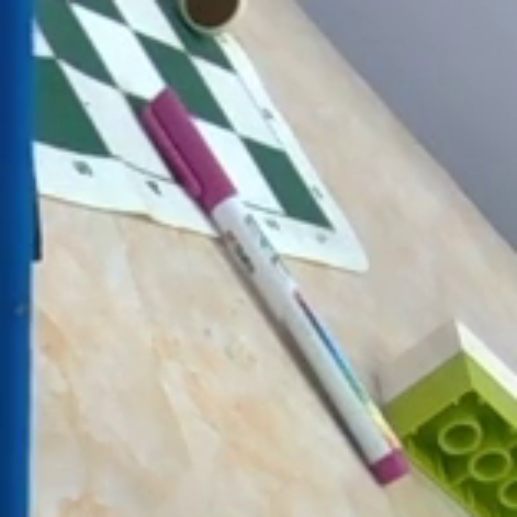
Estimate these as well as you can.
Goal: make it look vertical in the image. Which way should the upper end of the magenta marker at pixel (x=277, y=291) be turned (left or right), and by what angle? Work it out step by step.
Ends: upper (x=152, y=100); lower (x=399, y=478)
Result: turn it 33° right
